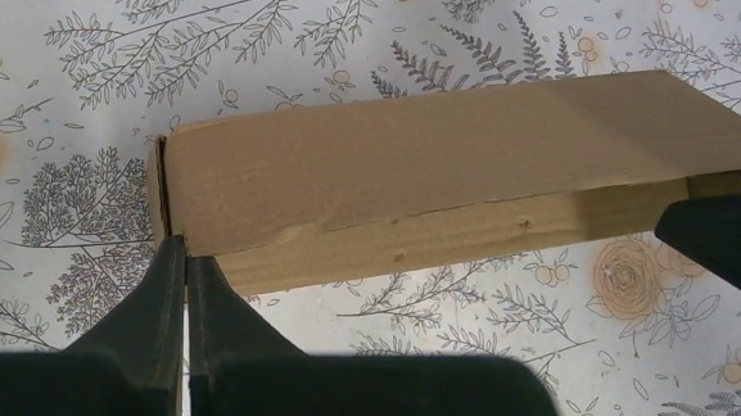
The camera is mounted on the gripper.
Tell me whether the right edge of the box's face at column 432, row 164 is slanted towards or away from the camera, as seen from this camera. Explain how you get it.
Normal (right, down, forward): x=0.19, y=-0.69, z=-0.69
Result: Away
